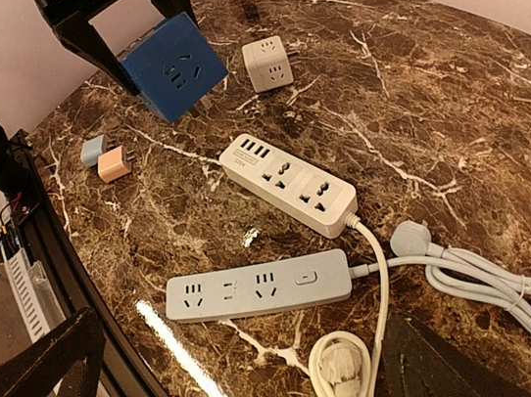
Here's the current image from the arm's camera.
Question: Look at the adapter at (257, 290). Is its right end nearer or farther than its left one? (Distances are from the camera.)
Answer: nearer

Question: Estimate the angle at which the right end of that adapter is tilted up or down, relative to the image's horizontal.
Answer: 9 degrees up

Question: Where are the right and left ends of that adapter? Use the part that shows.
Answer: (349, 272) and (165, 302)

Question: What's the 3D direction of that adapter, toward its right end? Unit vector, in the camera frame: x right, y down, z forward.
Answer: x=0.96, y=-0.22, z=-0.15

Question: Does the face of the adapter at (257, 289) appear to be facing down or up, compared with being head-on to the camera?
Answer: up

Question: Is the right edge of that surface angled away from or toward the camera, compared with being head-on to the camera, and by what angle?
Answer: 16 degrees toward

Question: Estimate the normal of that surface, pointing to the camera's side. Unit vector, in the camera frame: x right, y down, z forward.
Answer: x=-0.24, y=-0.50, z=-0.83

